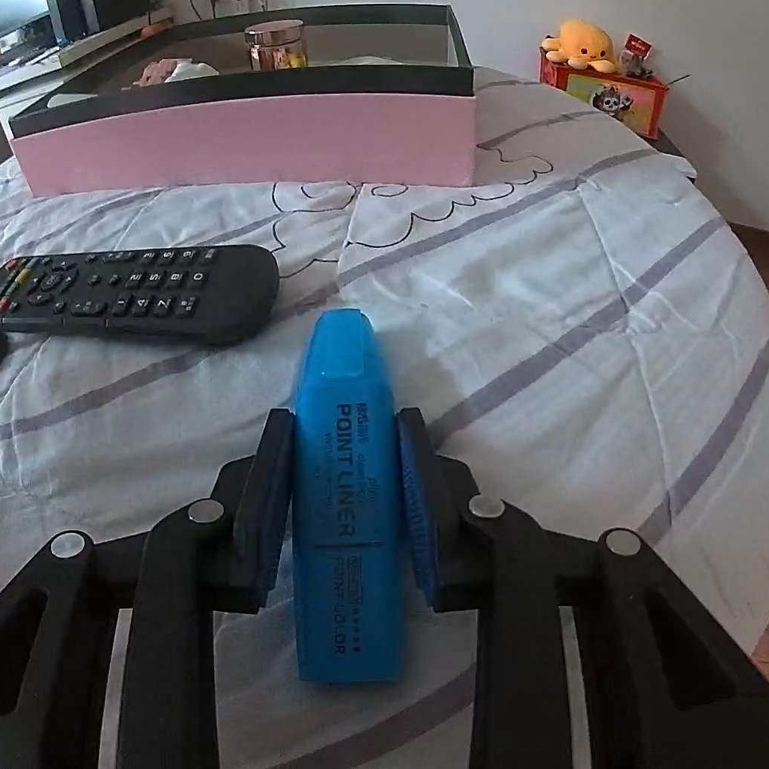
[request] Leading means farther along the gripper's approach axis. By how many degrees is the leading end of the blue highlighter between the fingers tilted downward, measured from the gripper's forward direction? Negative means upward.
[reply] -35
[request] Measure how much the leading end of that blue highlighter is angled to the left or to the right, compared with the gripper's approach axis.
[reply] 0°.
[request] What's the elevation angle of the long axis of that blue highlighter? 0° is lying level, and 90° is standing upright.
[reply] 6°.
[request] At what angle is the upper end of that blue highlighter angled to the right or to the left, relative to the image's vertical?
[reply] 0°.
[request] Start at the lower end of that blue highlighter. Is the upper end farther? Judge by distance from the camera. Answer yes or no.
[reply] Yes.
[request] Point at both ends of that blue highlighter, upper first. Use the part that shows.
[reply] column 345, row 308 and column 347, row 684
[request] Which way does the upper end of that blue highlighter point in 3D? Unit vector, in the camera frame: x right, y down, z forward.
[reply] x=-0.06, y=-0.86, z=0.51
